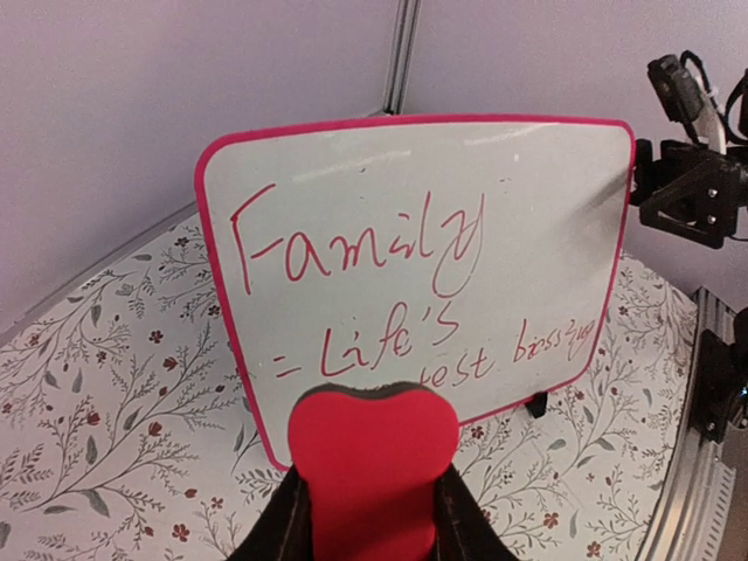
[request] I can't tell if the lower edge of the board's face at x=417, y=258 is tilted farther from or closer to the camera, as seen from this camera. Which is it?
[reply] farther
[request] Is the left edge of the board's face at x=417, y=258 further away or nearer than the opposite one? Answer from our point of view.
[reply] nearer
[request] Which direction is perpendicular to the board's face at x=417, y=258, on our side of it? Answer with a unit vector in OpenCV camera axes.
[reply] x=0.32, y=0.42, z=-0.85
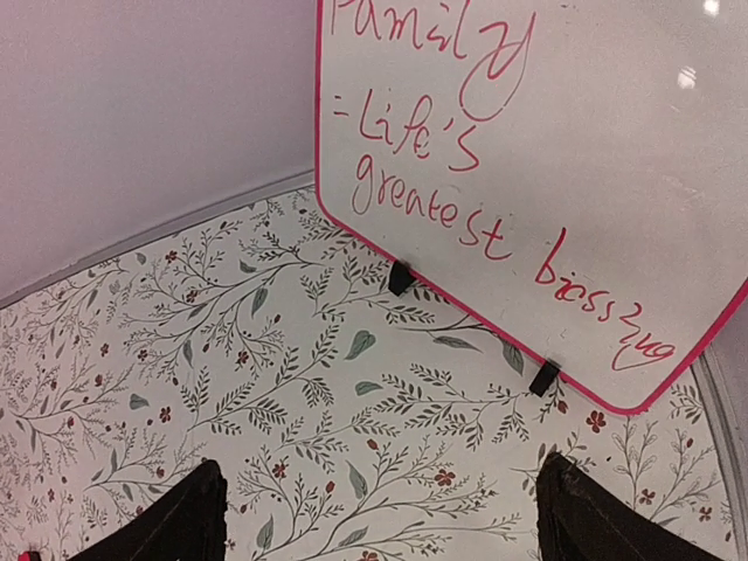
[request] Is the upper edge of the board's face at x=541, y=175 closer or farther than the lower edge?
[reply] closer
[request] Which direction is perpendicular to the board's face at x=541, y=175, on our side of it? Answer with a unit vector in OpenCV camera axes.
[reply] x=-0.70, y=0.46, z=-0.55
